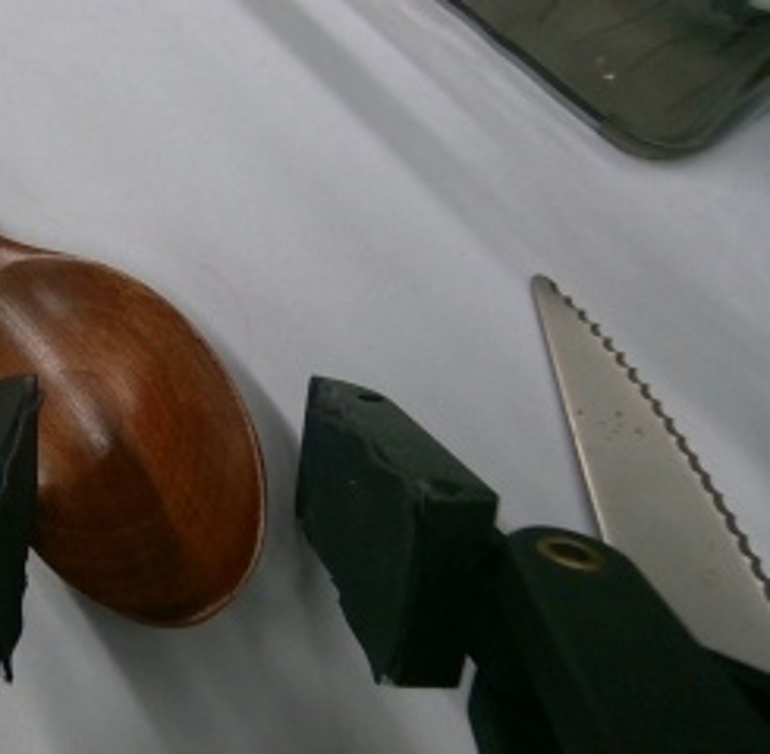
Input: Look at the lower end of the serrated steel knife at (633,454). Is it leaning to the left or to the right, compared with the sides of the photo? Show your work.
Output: Ends: lower (758,671); upper (535,276)
Result: to the right
